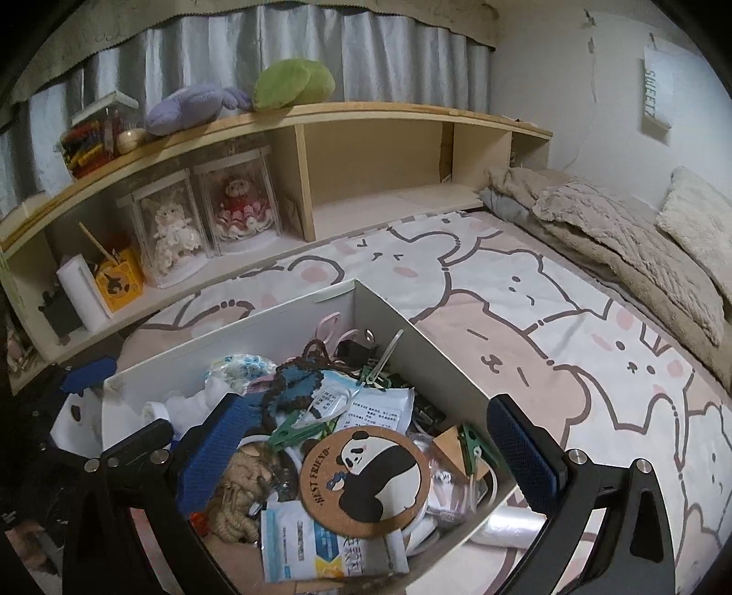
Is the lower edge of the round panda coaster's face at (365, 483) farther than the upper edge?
no
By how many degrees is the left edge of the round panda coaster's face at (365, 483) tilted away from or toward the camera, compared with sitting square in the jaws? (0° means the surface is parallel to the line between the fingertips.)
away from the camera by 4 degrees
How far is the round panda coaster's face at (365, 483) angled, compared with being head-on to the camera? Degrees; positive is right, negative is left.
-4
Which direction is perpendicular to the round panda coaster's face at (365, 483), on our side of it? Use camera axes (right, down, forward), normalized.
[-0.07, -0.88, -0.46]
